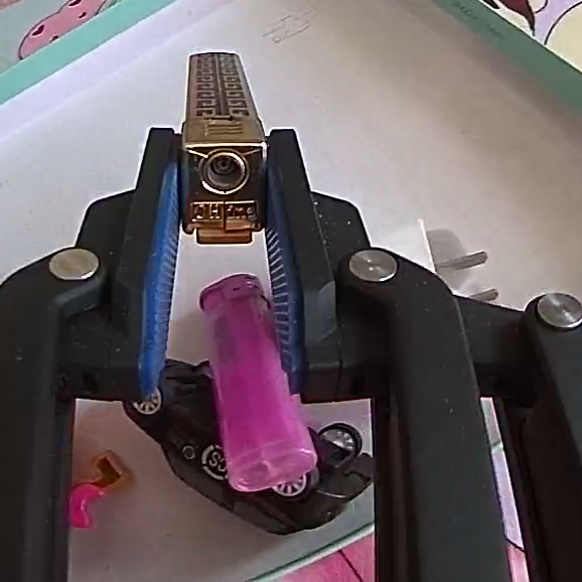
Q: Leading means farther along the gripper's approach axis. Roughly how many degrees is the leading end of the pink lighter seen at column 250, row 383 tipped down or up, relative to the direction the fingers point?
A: Down by 10°
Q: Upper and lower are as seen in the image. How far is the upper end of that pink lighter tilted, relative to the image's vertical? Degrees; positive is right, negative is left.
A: -14
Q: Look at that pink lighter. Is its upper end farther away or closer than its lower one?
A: Farther away
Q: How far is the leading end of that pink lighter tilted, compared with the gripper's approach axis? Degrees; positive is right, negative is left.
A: -6
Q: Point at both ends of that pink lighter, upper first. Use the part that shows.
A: column 225, row 277 and column 276, row 487
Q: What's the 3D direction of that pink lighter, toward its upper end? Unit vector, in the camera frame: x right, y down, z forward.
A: x=-0.21, y=-0.55, z=0.81
